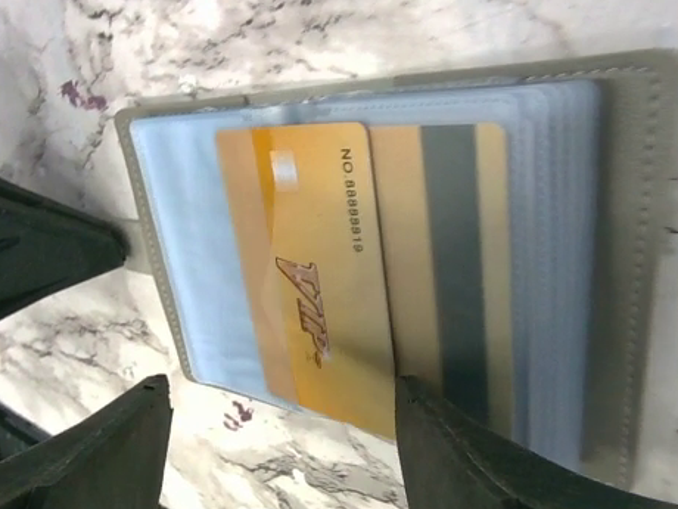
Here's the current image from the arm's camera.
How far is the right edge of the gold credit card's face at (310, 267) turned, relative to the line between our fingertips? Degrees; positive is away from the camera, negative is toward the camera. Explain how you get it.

Normal (right, down, forward): (-0.64, 0.31, -0.70)
Line between the fingertips: (1.00, -0.01, 0.05)
Result: -43

